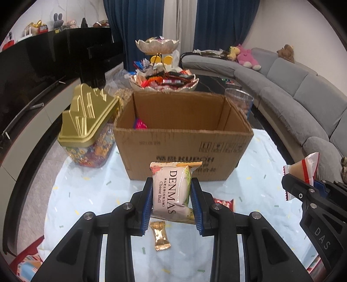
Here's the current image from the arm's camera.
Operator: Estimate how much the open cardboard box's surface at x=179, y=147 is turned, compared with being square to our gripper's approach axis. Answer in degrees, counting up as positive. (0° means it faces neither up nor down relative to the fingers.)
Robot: -32
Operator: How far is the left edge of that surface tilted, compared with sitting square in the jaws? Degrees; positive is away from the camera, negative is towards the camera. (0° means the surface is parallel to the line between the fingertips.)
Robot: 0
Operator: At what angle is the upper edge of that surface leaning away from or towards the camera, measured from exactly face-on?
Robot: towards by 47°
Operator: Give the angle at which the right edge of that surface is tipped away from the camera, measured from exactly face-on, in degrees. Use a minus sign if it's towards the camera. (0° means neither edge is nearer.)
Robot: 3
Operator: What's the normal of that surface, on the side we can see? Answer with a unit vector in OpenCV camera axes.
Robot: x=0.01, y=0.70, z=-0.72
